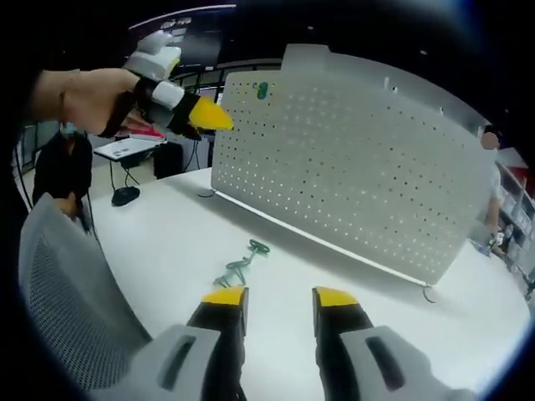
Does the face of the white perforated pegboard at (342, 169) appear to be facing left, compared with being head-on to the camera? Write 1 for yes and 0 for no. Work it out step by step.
Normal (right, down, forward): [-0.52, 0.27, -0.81]
Result: 1
